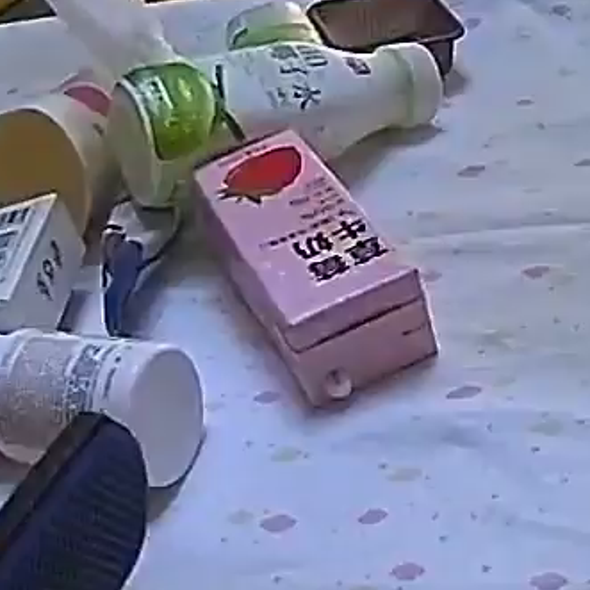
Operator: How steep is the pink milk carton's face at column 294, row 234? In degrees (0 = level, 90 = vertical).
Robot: 3°
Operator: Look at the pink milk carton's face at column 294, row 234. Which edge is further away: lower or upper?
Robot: upper
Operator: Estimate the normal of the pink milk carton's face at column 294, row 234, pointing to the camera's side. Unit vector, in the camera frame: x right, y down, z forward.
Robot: [-0.25, -0.75, -0.61]
